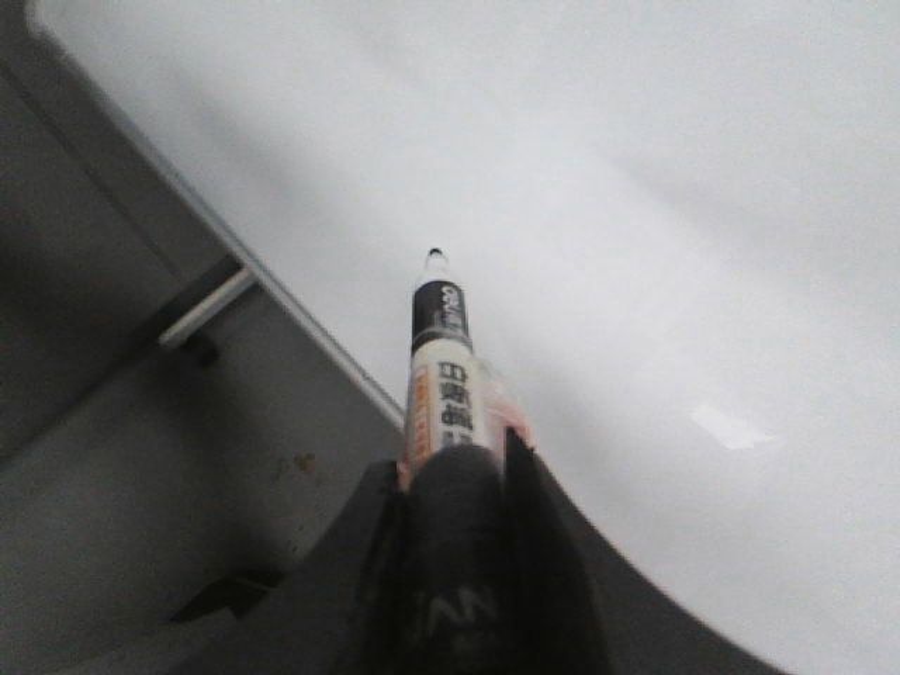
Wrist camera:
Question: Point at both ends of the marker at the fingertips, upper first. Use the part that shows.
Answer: (x=436, y=249) and (x=450, y=476)

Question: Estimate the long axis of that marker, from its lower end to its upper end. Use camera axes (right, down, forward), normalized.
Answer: (-0.04, -0.55, 0.84)

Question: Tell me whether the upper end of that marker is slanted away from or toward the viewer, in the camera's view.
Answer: Away

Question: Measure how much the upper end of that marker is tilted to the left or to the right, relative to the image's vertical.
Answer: 3 degrees left

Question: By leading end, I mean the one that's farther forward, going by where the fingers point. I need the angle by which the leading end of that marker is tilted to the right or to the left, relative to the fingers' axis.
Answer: 2 degrees left

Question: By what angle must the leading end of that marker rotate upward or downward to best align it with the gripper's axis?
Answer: Turn it 11 degrees down

